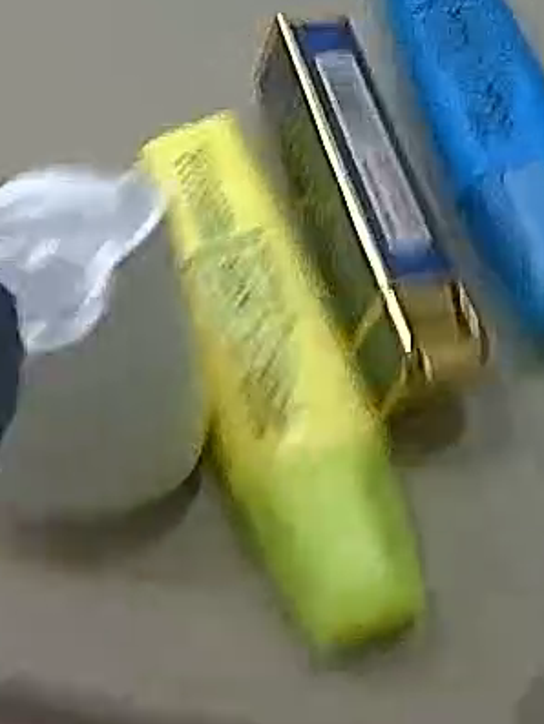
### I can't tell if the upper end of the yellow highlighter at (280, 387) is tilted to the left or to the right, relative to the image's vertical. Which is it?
left

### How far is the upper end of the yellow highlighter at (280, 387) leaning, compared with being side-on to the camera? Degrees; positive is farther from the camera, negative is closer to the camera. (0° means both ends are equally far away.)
25

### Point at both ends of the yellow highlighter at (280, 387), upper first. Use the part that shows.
(198, 120) and (369, 650)

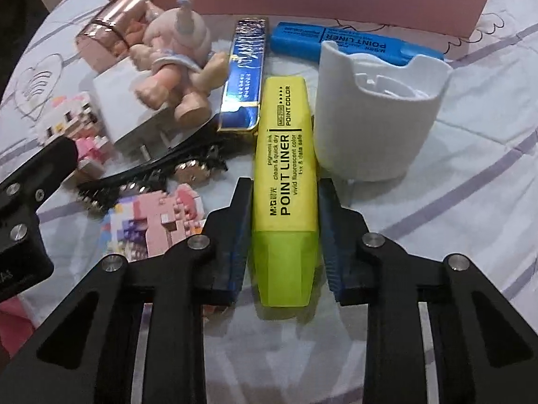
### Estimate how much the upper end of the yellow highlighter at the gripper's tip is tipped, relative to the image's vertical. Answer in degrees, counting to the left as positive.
-1

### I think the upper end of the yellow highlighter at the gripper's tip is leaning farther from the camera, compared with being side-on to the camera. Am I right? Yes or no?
yes

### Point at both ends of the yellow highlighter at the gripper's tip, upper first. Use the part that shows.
(288, 76) and (282, 307)

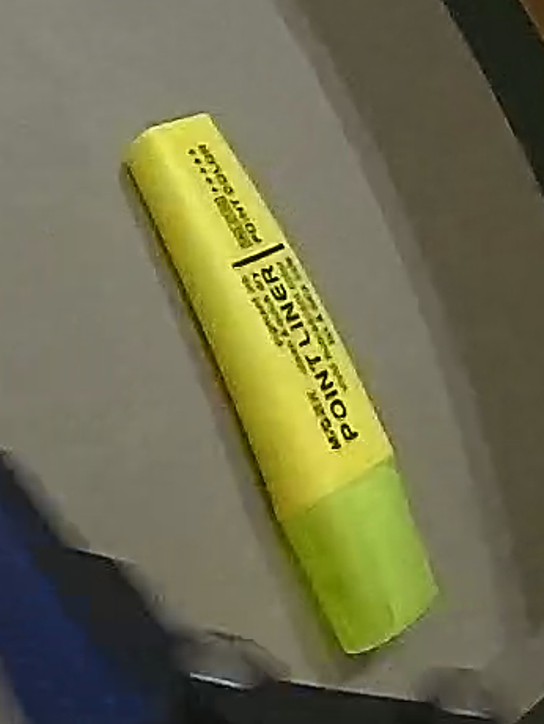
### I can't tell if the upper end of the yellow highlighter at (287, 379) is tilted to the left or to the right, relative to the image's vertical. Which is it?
left

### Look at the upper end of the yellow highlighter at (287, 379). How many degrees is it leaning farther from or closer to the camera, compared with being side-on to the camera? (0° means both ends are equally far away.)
farther by 3 degrees

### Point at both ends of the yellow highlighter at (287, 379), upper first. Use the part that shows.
(161, 120) and (380, 649)

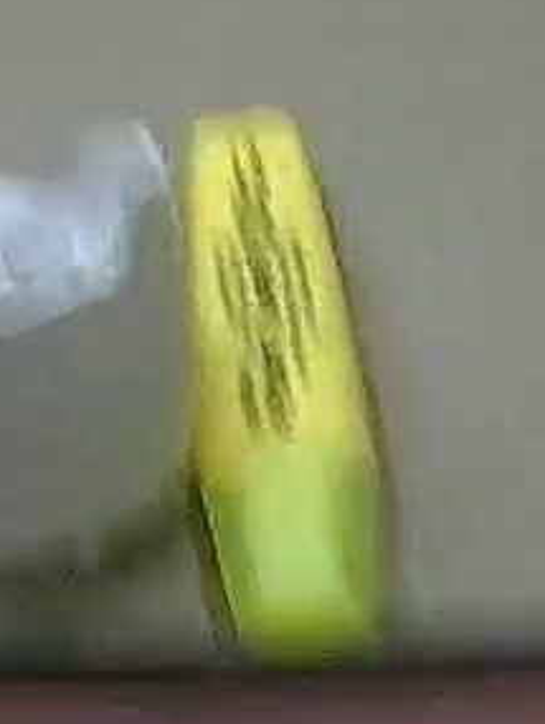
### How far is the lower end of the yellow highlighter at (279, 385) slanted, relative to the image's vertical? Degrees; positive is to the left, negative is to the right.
-6

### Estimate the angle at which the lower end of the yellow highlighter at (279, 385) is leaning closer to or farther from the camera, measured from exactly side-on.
closer by 40 degrees

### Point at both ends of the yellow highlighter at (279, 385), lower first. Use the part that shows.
(307, 658) and (249, 111)

